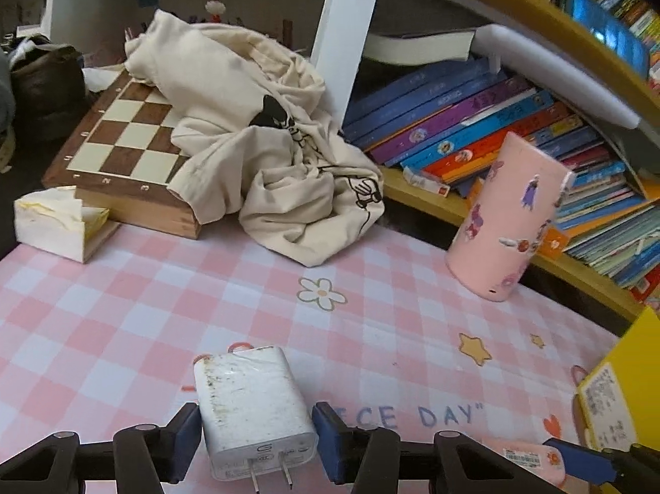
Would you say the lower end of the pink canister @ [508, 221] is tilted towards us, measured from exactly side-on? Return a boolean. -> false
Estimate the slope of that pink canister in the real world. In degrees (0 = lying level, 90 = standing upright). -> 89°
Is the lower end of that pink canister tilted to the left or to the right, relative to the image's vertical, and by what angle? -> left by 29°
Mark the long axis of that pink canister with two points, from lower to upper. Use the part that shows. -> [468, 288] and [543, 151]
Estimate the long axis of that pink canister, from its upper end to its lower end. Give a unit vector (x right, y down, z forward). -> (-0.30, 0.81, 0.50)
